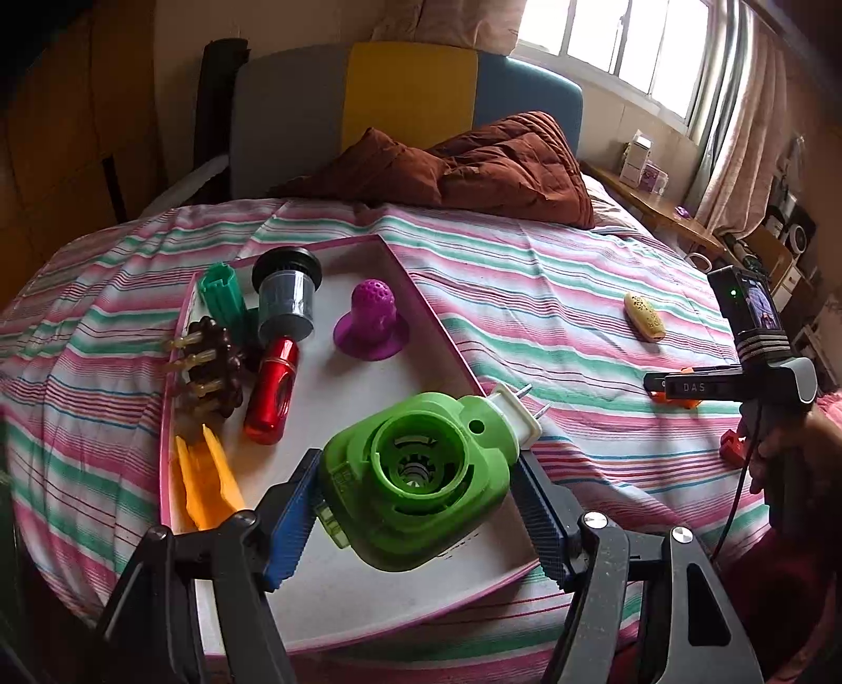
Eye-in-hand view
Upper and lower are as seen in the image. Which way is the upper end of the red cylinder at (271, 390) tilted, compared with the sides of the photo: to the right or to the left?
Right

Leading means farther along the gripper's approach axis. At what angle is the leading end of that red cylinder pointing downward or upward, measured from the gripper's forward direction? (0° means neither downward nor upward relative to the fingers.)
40 degrees up

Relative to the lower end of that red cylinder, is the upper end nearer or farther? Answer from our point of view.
Farther

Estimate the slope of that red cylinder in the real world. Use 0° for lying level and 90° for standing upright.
6 degrees

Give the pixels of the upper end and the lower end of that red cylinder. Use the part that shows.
(286, 337) and (259, 443)

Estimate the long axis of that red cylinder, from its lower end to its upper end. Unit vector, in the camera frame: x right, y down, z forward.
(-0.01, -0.78, 0.63)

